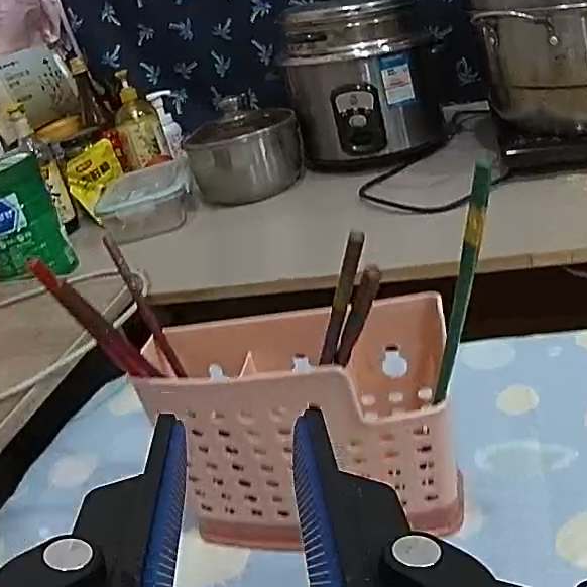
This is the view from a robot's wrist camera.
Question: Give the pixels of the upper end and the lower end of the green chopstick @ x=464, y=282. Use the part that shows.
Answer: x=485, y=159 and x=437, y=404

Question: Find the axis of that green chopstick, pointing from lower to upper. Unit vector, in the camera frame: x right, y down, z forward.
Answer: [0.00, -0.79, -0.61]

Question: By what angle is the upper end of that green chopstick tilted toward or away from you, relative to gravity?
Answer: toward by 8 degrees

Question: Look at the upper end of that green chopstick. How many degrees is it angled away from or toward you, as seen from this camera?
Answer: toward by 37 degrees

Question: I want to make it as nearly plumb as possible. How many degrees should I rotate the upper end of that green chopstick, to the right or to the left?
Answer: turn it left by 16 degrees

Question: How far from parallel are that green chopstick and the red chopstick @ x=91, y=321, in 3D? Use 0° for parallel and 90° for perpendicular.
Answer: 26 degrees

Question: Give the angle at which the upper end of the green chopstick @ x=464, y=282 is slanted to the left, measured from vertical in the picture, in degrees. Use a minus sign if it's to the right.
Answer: -11

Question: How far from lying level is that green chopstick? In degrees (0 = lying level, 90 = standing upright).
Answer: 72 degrees

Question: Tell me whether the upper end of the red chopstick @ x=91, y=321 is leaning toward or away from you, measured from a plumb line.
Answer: toward

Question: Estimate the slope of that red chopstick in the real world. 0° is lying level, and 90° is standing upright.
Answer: 70 degrees

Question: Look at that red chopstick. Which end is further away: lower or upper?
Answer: lower

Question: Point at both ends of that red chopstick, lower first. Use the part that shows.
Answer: x=152, y=382 and x=31, y=259

